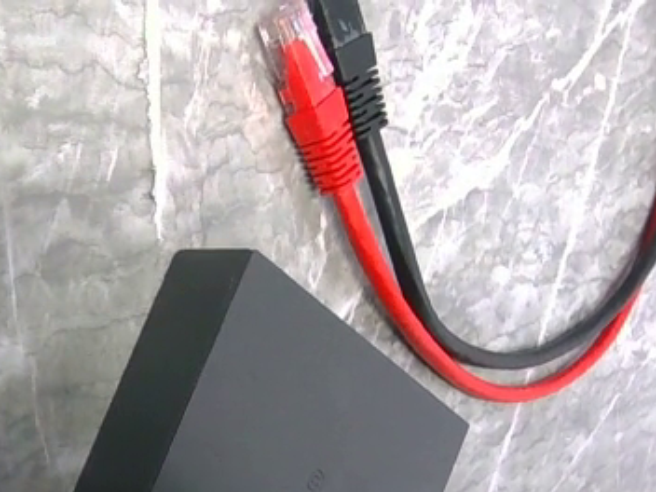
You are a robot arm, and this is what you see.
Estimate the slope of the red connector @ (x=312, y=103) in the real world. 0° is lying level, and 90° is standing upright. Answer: 3 deg.
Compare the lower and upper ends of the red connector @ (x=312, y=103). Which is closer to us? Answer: The upper end.
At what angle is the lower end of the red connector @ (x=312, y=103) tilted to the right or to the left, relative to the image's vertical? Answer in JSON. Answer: {"direction": "right", "degrees": 19}
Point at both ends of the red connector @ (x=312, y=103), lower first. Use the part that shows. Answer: (x=342, y=192) and (x=278, y=6)
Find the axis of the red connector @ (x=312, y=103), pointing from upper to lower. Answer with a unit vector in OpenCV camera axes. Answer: [0.34, 0.88, 0.34]
